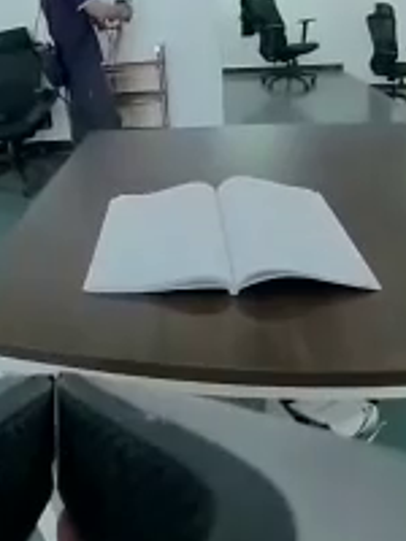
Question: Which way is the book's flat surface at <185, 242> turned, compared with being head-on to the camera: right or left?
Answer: left

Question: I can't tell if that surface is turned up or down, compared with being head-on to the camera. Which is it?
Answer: up

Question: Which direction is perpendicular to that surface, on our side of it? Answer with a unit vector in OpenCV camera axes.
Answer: (-0.08, -0.80, -0.59)

